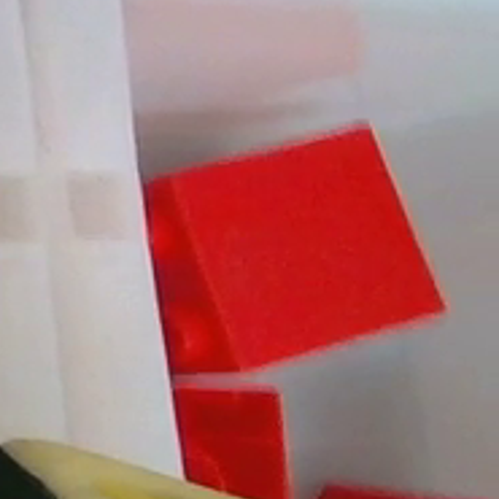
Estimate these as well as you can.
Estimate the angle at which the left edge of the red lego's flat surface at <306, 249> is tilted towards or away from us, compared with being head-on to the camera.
towards by 40°
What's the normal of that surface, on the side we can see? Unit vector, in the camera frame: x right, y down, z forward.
(0.60, -0.11, -0.79)
